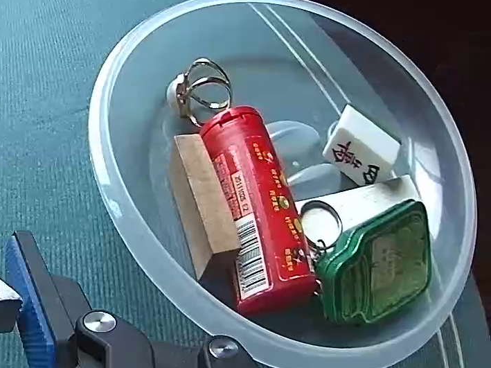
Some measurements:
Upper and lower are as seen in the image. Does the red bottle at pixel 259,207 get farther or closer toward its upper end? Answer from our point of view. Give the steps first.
Ends: upper 229,107; lower 277,309
Axis, lower to upper (right, down, forward): x=-0.25, y=-0.84, z=0.49
Result: Farther
